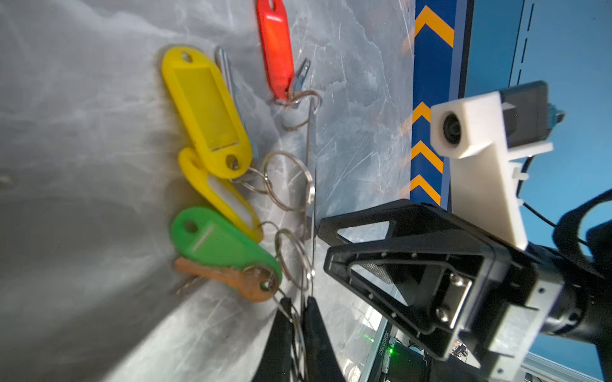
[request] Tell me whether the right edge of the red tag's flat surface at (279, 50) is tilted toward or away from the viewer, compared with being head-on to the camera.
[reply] Away.
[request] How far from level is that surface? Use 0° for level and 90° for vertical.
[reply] 4 deg.
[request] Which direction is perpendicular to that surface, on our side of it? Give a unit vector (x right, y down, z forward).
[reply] (0.77, 0.15, -0.62)
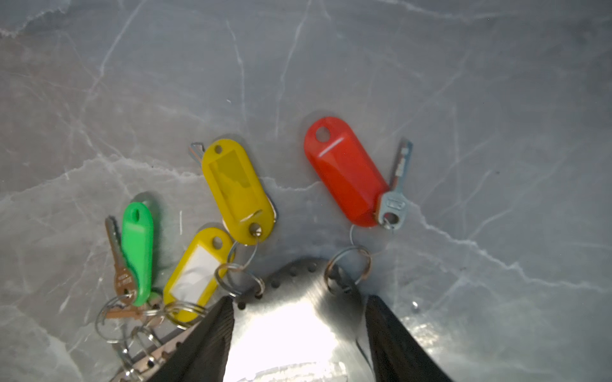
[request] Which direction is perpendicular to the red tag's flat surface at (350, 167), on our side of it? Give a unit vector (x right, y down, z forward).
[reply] (0.04, 0.08, -1.00)
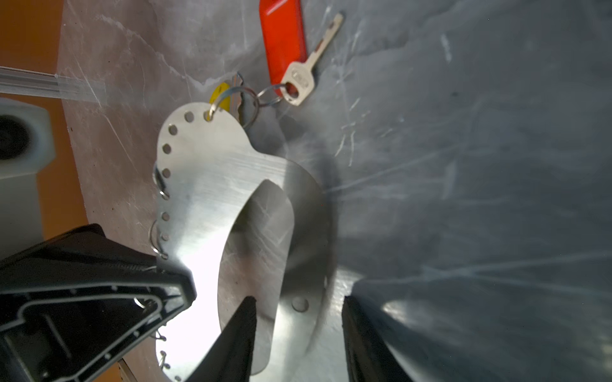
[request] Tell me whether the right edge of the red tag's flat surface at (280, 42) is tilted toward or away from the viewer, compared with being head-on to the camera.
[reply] Toward.
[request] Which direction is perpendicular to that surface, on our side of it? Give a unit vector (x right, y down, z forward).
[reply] (-0.56, 0.19, -0.80)
